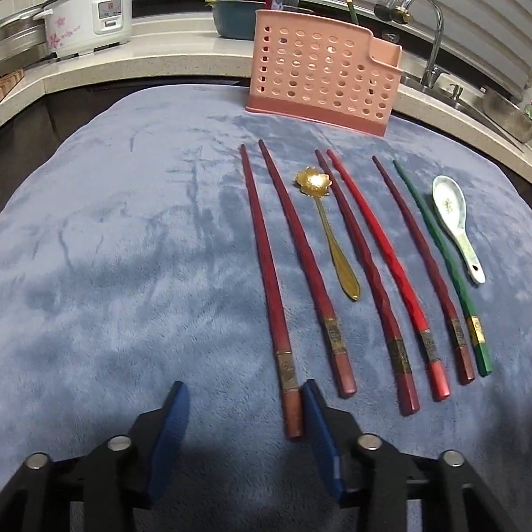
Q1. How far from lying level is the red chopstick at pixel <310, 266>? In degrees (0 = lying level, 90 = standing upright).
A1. 1°

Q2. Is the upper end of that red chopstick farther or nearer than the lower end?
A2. farther

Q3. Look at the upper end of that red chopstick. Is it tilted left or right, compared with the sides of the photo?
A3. left

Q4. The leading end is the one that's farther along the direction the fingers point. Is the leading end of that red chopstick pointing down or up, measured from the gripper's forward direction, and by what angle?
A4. up by 42°

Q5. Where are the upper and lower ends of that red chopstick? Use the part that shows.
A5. <259, 140> and <350, 397>

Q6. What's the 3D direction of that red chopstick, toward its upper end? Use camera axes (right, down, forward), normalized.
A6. [-0.18, -0.75, 0.64]

